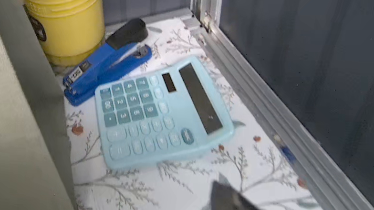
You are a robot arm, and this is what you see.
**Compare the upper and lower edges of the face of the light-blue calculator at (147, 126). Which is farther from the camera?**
the upper edge

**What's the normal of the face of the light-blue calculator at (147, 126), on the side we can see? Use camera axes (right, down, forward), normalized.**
[-0.05, -0.60, -0.80]

